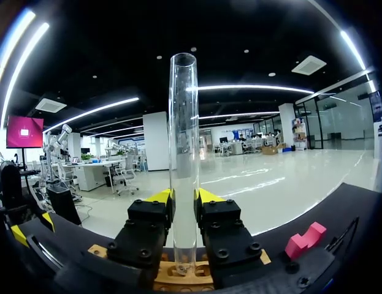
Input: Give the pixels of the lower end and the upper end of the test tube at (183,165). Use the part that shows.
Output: (185,274) and (184,53)
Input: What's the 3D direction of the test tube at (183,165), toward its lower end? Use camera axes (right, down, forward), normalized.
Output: (0.00, 1.00, -0.02)
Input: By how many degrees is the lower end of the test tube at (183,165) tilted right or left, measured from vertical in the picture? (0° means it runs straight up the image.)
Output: 0°
